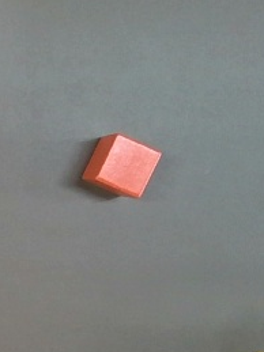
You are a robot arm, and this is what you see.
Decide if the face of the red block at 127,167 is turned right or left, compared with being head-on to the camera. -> Right
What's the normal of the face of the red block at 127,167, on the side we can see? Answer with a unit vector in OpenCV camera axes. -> (0.39, -0.01, -0.92)
